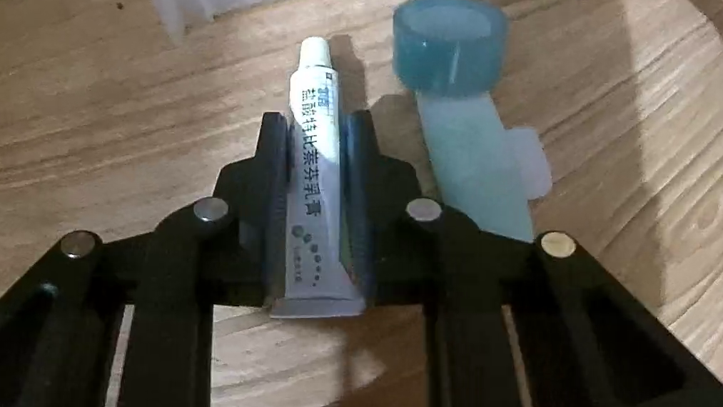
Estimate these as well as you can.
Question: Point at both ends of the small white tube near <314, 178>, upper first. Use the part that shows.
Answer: <315, 37> and <313, 317>

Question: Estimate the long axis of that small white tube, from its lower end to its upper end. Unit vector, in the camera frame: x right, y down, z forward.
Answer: [-0.05, -0.93, 0.37]

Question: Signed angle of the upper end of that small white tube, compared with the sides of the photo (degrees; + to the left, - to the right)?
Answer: 0

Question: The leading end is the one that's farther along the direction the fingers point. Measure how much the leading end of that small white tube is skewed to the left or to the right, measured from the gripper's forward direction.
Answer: 0 degrees.

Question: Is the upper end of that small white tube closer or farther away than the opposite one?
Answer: Farther away.

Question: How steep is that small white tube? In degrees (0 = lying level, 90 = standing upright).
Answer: 6 degrees.

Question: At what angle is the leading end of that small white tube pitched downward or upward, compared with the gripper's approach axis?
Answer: 29 degrees upward.

